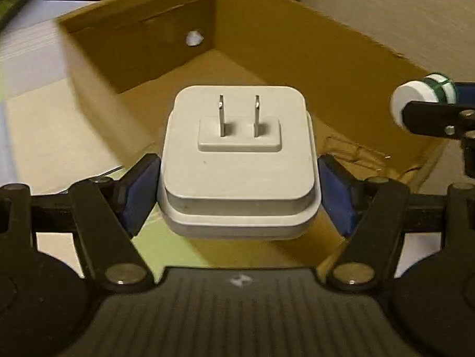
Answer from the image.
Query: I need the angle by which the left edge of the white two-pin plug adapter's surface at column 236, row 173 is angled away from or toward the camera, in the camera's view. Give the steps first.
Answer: Normal (right, down, forward): [0.00, -0.51, -0.86]
Result: 0°.
